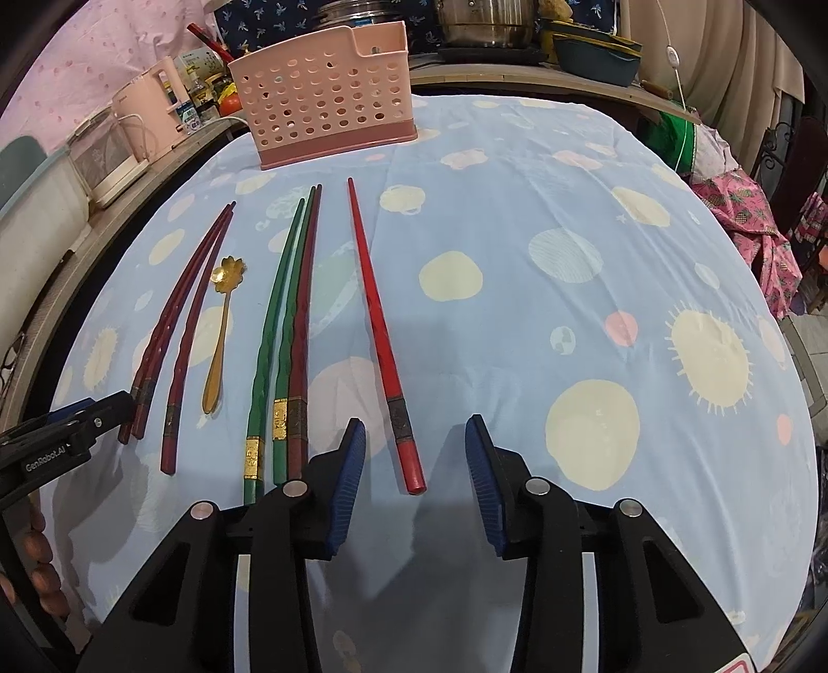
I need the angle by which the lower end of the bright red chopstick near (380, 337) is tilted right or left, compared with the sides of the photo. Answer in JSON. {"direction": "right", "degrees": 12}
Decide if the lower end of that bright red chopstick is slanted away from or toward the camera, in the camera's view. toward
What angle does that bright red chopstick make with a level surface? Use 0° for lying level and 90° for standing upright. 0 degrees
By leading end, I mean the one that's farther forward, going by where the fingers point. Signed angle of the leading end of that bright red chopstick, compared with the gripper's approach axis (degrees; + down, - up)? -41
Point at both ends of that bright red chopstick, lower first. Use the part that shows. (418, 495) and (349, 178)
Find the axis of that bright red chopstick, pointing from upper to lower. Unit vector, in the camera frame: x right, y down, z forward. x=0.23, y=0.79, z=-0.57
